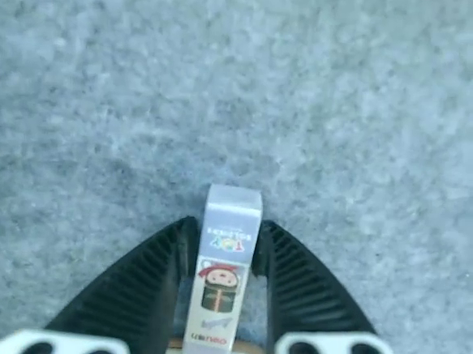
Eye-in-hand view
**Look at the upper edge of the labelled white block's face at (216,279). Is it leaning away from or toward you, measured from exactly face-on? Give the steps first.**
Normal (right, down, forward): x=-0.10, y=0.37, z=-0.92
Result: toward

